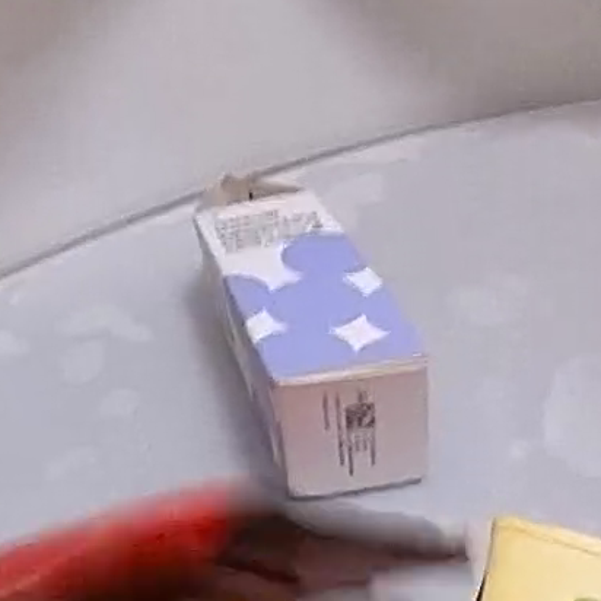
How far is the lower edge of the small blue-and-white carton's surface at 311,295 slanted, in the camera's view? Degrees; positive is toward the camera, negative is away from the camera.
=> 57
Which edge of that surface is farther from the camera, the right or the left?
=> left
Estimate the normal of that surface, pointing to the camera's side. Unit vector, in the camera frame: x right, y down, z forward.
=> x=-0.09, y=-0.84, z=-0.54
